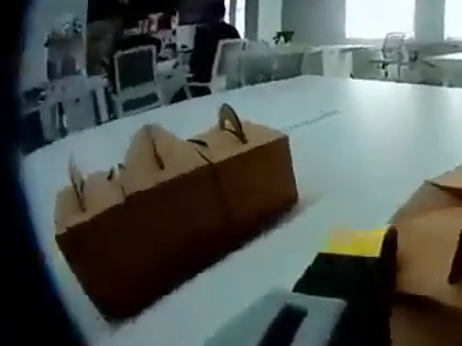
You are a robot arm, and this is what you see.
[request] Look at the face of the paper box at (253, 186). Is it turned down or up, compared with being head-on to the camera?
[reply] down
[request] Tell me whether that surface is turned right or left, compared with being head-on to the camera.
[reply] right
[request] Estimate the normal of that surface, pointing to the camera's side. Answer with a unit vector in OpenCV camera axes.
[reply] (0.44, 0.29, -0.85)
